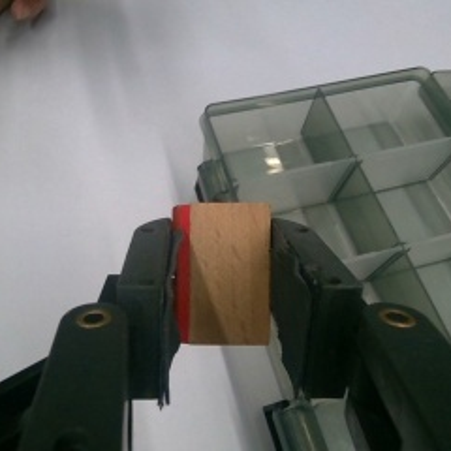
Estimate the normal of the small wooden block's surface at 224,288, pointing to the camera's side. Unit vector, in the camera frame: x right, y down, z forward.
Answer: (-0.01, 0.16, -0.99)
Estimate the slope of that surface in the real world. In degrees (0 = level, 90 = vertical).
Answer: 36 degrees
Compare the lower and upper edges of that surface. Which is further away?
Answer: The lower edge
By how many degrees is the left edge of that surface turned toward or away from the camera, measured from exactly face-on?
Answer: 1 degree away from the camera
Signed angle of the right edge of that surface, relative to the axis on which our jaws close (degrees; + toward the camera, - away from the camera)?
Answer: 7
